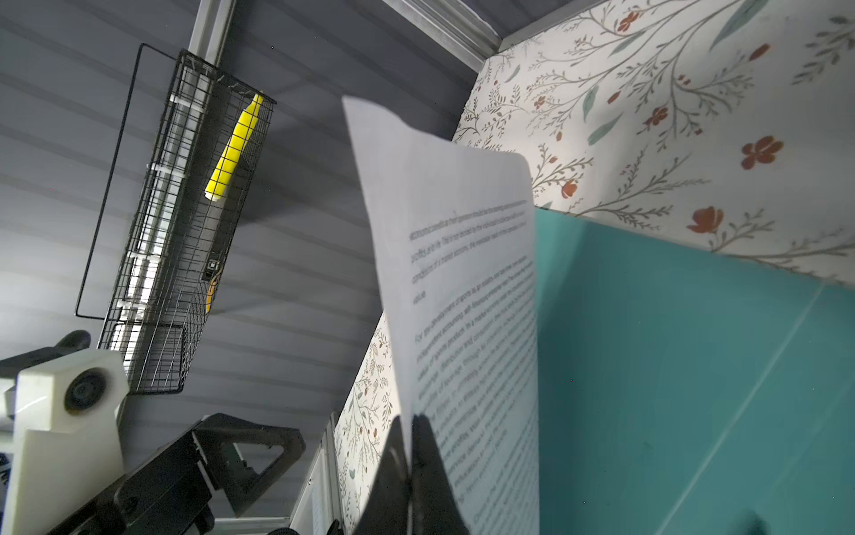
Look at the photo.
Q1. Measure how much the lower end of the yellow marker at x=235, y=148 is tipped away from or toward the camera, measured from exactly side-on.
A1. 2 deg away from the camera

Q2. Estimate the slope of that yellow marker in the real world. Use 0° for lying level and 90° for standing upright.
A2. 8 deg

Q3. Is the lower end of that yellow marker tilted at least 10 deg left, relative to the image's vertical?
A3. Yes

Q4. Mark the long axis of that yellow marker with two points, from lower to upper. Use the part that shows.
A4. x=210, y=199 and x=260, y=95

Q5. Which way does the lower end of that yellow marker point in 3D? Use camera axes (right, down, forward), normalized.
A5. x=-0.49, y=0.87, z=0.05

